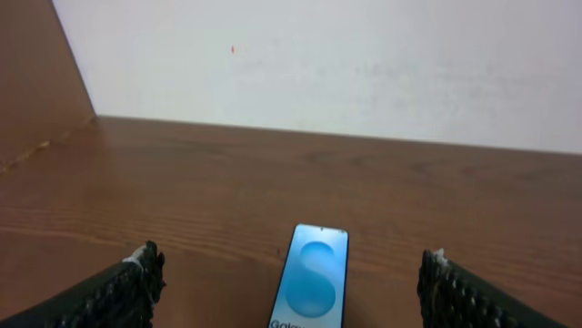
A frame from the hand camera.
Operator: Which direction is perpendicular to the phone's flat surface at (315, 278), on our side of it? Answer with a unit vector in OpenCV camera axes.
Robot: x=0.00, y=-0.82, z=-0.57
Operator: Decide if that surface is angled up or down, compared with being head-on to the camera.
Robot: Up
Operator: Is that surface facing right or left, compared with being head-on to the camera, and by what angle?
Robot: 4 deg right
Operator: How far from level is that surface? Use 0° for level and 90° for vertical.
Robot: 1 deg
